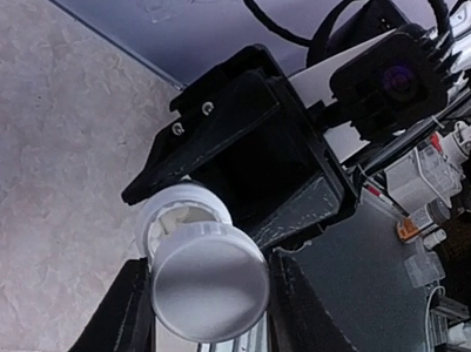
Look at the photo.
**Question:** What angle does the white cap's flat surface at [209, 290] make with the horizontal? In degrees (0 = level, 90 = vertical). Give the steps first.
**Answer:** Normal (right, down, forward): (0.12, 0.15, -0.98)
Up: (0.62, -0.48, -0.62)
Result: 53 deg.

